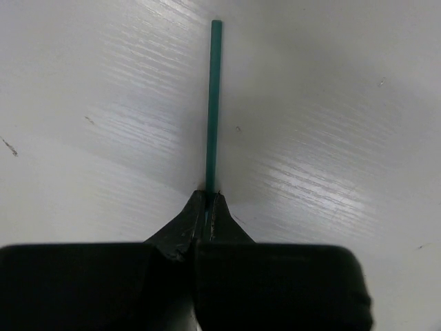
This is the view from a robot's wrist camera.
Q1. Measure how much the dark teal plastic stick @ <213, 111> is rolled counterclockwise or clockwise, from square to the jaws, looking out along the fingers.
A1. 3° clockwise

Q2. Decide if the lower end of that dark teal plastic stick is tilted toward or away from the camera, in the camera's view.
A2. away from the camera

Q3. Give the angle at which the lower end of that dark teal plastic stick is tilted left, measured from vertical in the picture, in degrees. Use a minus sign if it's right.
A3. 2

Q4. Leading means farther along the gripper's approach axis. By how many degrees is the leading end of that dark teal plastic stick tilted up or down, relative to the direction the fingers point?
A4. 71° up

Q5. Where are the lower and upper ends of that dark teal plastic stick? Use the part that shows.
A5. <209, 192> and <216, 20>

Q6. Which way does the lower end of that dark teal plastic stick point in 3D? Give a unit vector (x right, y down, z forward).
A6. (-0.05, 0.85, 0.52)

